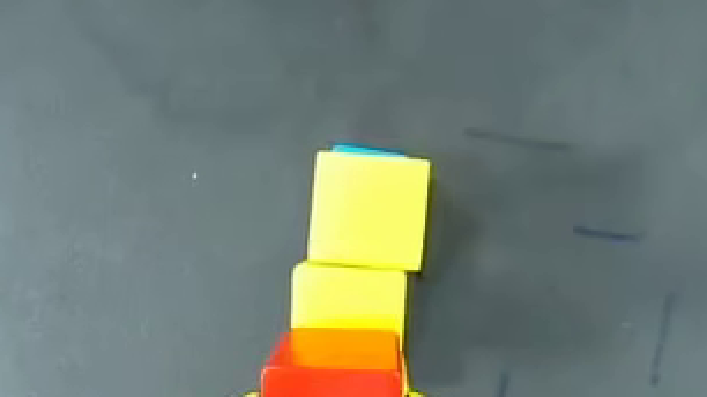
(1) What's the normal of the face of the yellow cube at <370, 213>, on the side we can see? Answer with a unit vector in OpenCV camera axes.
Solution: (-0.06, -0.02, -1.00)
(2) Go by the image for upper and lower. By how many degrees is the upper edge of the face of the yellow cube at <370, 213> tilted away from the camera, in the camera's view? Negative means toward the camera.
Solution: 0
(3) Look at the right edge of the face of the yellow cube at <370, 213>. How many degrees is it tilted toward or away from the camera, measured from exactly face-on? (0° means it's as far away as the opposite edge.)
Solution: 2° toward
